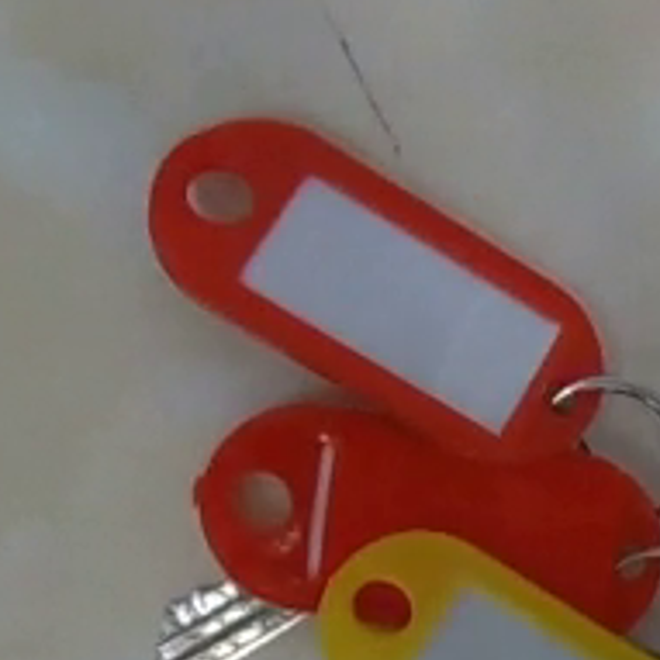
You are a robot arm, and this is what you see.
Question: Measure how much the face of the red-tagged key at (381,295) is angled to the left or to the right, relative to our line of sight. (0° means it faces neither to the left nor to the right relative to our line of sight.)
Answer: 0 degrees

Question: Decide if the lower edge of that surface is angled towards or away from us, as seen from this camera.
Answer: towards

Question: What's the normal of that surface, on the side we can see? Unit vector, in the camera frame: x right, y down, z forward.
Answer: [-0.04, -0.24, -0.97]

